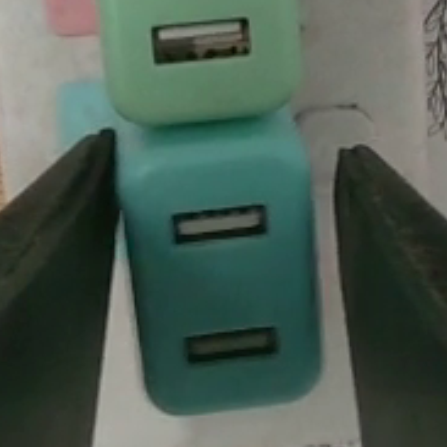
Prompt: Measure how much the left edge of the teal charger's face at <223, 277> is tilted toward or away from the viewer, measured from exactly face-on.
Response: Toward by 3°

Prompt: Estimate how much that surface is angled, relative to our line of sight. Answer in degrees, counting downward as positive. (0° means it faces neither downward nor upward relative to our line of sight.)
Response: 25

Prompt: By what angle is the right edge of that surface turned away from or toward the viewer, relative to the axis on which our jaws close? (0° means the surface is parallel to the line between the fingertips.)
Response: Away by 4°

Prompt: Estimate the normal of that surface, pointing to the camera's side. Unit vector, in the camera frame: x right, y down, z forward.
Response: [0.05, 0.38, -0.93]

